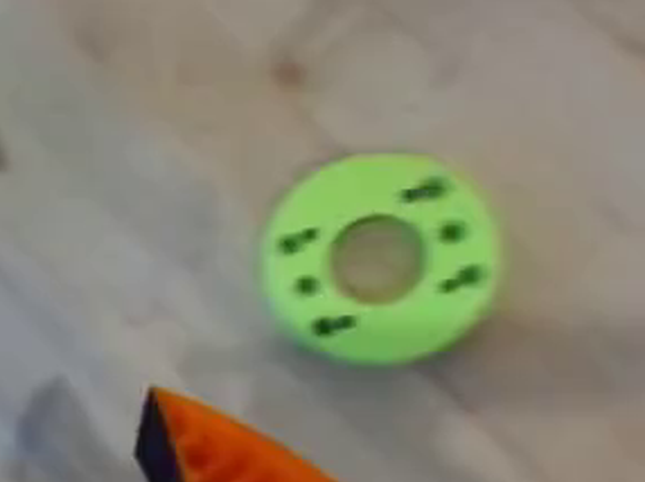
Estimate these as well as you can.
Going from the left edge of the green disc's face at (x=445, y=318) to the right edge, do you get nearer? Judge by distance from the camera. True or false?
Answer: False
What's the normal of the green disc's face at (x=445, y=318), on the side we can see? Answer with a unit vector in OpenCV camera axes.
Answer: x=0.07, y=-0.08, z=-0.99
